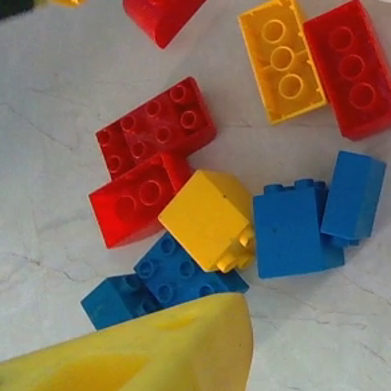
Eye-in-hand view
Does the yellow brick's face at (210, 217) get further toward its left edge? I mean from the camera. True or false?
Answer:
true
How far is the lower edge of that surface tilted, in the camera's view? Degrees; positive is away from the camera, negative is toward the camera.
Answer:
0
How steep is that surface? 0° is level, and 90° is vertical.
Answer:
1°
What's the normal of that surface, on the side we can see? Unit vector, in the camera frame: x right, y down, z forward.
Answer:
(-0.54, -0.04, -0.84)
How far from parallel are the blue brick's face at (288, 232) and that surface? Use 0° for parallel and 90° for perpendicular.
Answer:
0°
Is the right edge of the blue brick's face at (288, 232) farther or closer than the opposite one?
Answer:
closer
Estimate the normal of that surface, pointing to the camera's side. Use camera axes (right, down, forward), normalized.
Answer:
(-0.55, -0.04, -0.84)
